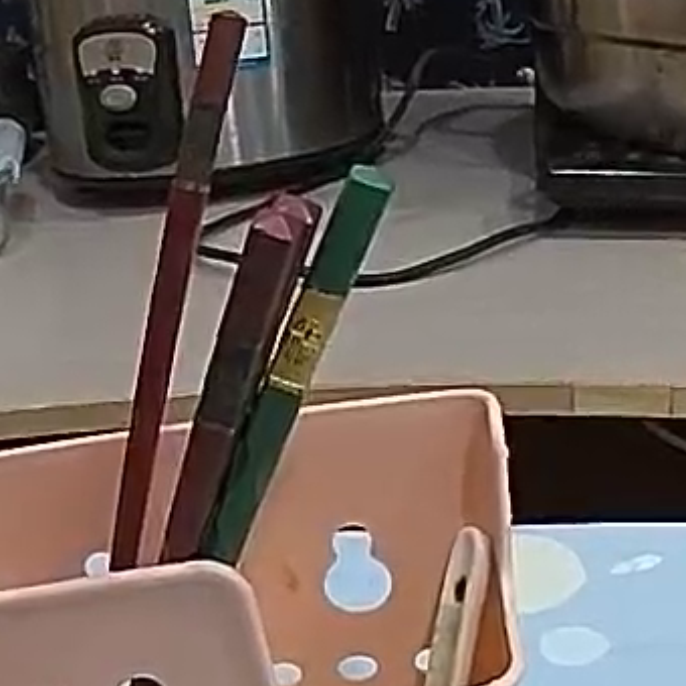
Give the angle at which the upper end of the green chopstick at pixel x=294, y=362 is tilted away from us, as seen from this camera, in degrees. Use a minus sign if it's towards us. -28
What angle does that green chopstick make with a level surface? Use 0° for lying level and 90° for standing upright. 62 degrees.
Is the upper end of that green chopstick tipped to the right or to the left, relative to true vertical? Right.
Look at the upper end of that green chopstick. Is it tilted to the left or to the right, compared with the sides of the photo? Right.
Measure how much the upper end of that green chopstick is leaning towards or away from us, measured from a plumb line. Towards by 9 degrees.
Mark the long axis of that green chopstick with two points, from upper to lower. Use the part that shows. x=378, y=169 and x=216, y=559
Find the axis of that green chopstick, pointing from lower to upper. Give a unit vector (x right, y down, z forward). (0.35, -0.83, -0.44)
